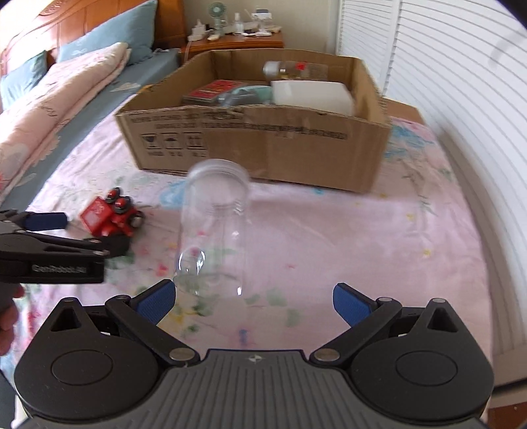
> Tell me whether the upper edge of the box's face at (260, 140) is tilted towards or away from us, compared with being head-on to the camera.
towards
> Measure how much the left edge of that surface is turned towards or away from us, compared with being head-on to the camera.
14 deg away
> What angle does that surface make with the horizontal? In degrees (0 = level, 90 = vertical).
89 deg
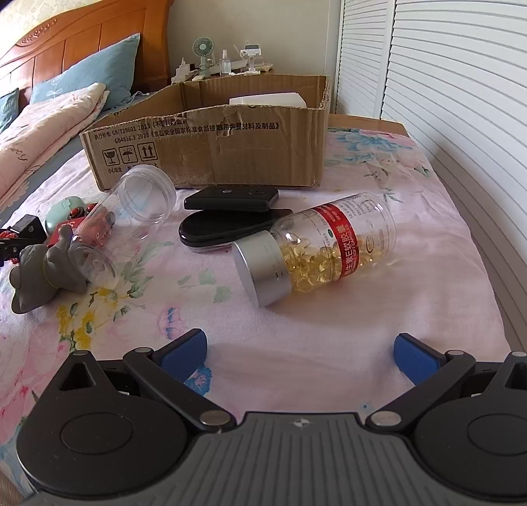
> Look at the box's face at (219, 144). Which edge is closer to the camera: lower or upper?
upper
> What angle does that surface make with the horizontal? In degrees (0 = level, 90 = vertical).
89 deg
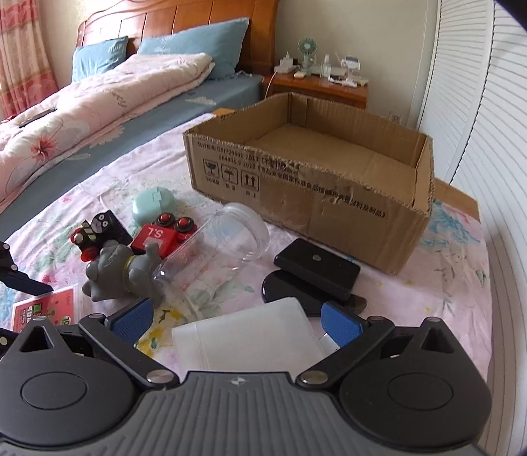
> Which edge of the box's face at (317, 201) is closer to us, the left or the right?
right
